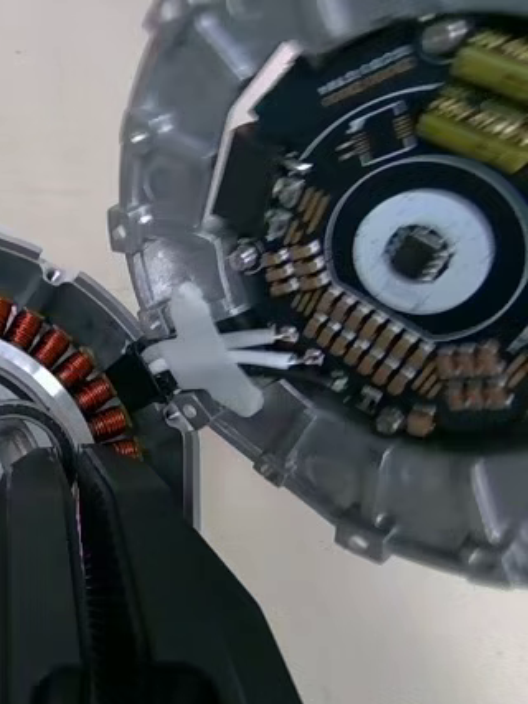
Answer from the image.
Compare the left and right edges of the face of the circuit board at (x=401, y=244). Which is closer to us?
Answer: right
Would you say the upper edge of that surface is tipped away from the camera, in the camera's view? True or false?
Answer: false
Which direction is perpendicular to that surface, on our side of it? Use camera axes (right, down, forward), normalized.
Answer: x=-0.42, y=0.35, z=-0.83
